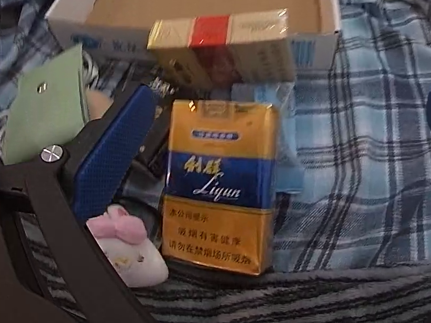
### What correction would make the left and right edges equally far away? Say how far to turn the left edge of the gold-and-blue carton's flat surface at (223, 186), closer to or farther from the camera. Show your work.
Normal (right, down, forward): (-0.39, -0.08, -0.92)
Result: Turn it 22° closer to the camera.

